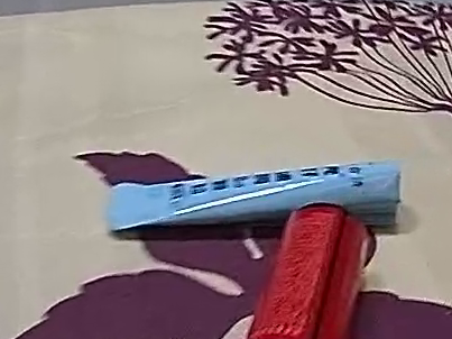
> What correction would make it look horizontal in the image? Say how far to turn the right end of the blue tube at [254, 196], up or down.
Turn it 6° down.
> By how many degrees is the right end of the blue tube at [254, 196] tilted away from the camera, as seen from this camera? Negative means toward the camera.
-1
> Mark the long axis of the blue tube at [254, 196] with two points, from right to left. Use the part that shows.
[400, 180] and [107, 213]
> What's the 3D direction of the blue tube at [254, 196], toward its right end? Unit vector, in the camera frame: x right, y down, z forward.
[0.99, -0.11, -0.06]
